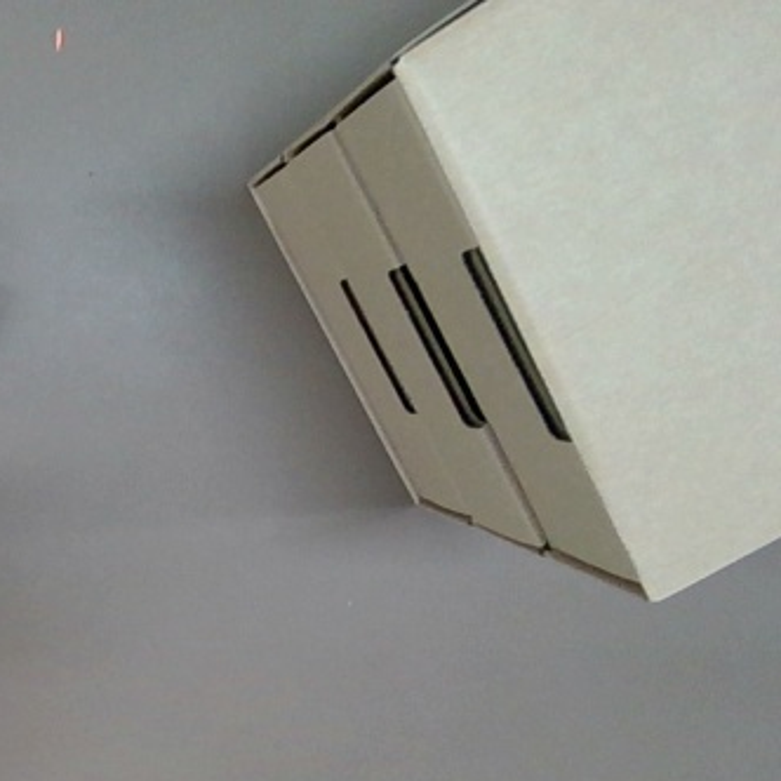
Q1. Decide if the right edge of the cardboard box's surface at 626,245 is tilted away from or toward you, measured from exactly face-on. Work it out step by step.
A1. Normal (right, down, forward): (0.33, 0.06, -0.94)
Result: away from me

